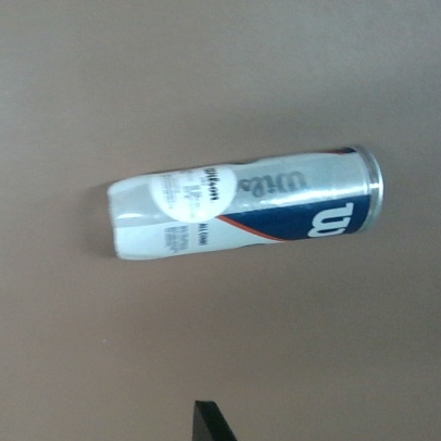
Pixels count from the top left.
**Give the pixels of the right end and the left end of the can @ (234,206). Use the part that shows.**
(383,184) and (111,224)

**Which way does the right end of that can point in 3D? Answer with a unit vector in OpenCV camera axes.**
[0.97, -0.13, 0.22]

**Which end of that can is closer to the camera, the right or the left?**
Left

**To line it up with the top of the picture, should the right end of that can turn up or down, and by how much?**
Turn it down by 8°

